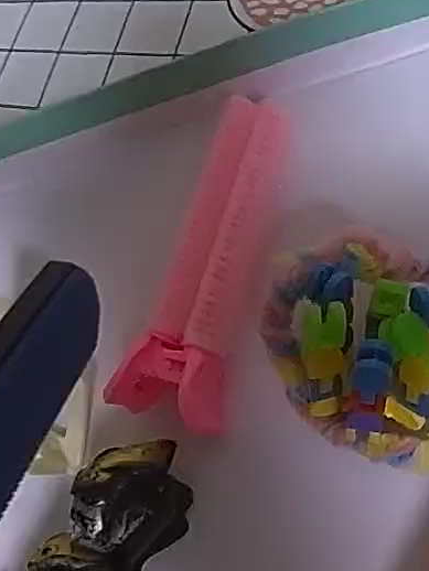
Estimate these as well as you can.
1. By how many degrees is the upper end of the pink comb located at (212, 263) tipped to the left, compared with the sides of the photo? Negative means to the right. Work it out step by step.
Ends: upper (266, 103); lower (162, 422)
Result: -18
